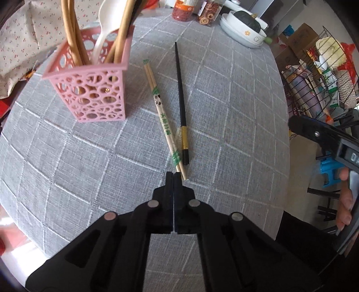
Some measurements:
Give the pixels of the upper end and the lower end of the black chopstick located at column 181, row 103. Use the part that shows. column 175, row 42 and column 186, row 164
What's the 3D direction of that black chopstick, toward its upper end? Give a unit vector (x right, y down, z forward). [-0.06, -0.97, 0.23]
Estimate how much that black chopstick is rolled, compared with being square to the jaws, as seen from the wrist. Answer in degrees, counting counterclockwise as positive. 3
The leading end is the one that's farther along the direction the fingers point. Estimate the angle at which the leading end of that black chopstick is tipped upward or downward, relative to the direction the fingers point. 59 degrees upward
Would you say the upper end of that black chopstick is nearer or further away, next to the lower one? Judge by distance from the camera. Further away
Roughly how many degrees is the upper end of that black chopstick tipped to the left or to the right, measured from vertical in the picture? 5 degrees to the left
